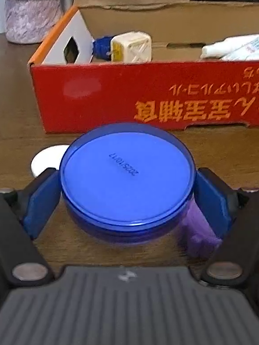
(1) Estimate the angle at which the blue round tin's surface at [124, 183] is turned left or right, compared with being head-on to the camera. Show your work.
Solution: Normal (right, down, forward): x=-0.04, y=-0.65, z=-0.76
Result: 4° left
